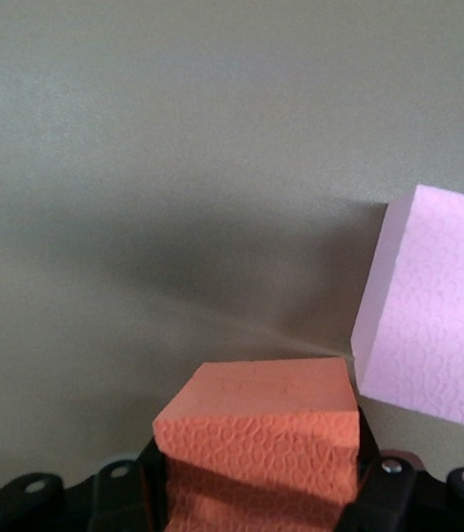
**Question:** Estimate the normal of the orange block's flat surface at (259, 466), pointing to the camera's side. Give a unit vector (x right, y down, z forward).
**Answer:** [-0.21, 0.08, -0.97]

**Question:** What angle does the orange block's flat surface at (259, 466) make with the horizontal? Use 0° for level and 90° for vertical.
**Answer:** 2 degrees

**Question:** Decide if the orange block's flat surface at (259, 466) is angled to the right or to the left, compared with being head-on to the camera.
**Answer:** Left

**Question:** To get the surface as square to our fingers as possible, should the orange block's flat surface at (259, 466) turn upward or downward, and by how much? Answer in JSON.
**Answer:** {"turn": "down", "degrees": 2}

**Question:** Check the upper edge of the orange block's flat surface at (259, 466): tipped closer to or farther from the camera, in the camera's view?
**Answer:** Closer

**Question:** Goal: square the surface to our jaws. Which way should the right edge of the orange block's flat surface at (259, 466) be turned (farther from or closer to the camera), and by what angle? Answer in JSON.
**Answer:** {"turn": "farther", "degrees": 4}

